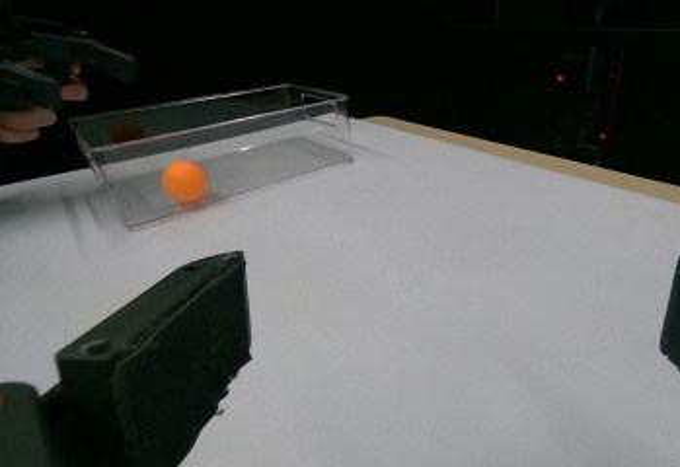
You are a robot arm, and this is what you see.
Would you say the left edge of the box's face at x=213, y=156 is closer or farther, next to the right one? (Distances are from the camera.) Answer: Closer.
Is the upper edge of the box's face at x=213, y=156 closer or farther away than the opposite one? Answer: Closer.
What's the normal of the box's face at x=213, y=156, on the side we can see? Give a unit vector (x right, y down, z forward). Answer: (0.57, 0.45, -0.69)
